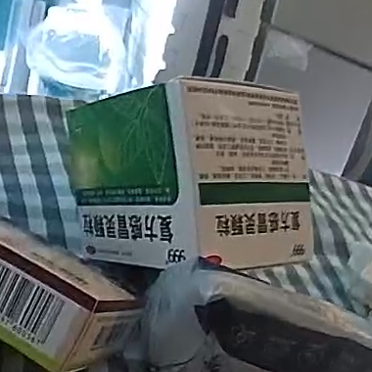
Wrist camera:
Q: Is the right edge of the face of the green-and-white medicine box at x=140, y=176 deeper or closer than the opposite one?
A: Closer.
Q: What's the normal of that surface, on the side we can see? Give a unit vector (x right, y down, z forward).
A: (-0.57, 0.00, -0.82)
